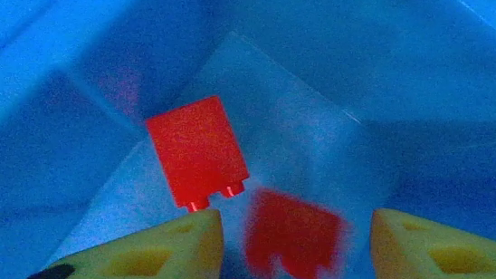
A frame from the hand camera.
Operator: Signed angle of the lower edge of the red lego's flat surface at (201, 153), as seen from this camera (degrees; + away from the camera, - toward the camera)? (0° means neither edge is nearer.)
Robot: -7
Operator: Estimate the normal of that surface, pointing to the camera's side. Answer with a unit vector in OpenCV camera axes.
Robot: (0.14, -0.16, -0.98)
